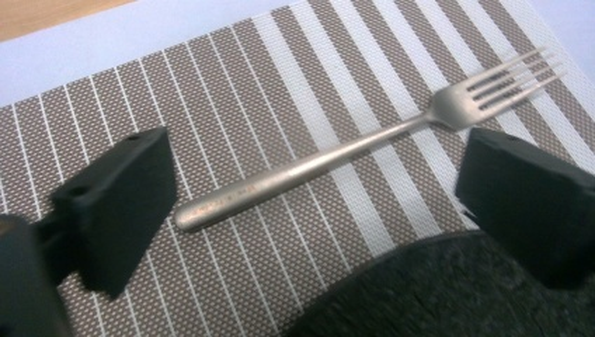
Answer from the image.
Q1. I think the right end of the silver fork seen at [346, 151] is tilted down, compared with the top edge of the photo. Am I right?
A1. No.

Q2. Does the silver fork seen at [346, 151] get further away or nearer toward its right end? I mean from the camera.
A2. Further away.

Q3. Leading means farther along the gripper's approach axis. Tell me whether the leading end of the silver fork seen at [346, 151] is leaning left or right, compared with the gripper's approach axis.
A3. Right.

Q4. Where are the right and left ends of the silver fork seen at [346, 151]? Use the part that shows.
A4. [557, 63] and [175, 222]

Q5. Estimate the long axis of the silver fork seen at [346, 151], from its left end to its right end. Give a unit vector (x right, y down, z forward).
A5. (0.91, -0.38, 0.15)

